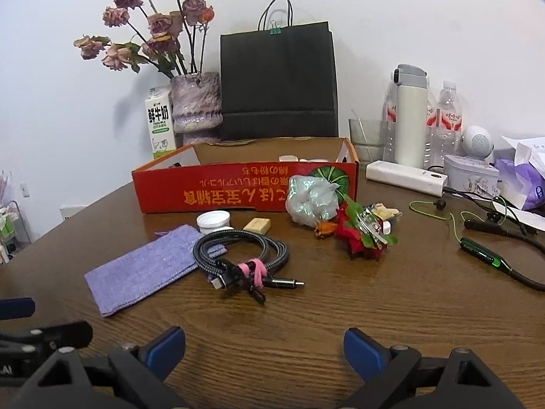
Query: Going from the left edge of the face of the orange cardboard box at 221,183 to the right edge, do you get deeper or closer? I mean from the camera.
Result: closer
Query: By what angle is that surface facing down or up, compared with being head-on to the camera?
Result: 22 degrees down
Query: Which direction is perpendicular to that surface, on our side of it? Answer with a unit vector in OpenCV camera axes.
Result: (-0.16, 0.42, -0.89)
